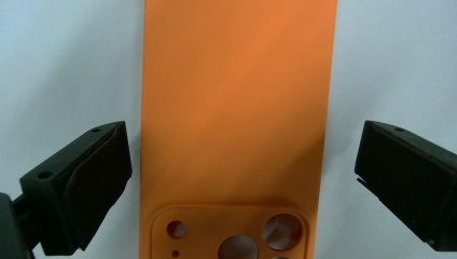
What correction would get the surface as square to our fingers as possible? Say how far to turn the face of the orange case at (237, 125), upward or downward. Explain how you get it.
Normal (right, down, forward): [0.08, 0.08, -0.99]
Fingers: [0.00, -0.30, 0.95]
Result: Turn it down by 13°.
